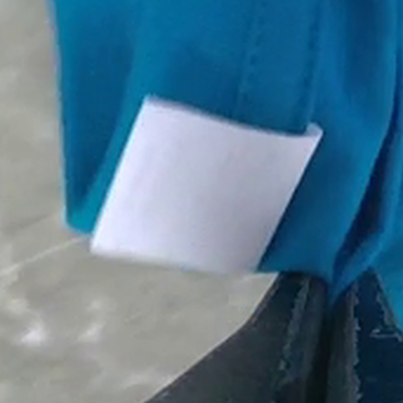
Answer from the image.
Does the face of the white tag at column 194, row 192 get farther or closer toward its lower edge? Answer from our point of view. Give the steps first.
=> Normal (right, down, forward): [-0.01, 0.58, -0.82]
Result: farther
